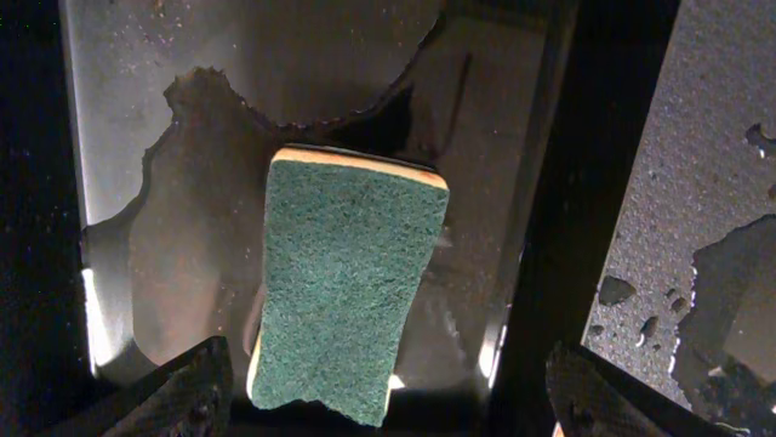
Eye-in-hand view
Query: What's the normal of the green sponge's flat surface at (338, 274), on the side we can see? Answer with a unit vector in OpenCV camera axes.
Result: (0.08, 0.30, -0.95)
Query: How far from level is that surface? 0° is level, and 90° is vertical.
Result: 2°.
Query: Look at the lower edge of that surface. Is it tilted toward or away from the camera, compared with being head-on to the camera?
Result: Away.
